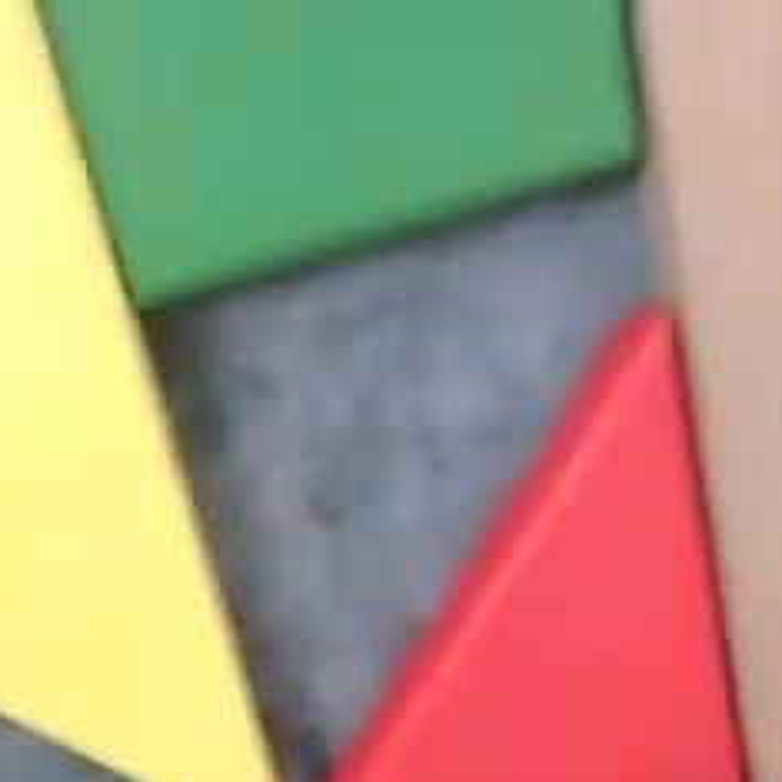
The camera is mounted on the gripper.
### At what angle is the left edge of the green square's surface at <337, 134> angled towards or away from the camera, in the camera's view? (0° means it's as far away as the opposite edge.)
5 deg towards the camera.

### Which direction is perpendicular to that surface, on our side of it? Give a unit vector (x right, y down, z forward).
[0.11, 0.20, -0.97]

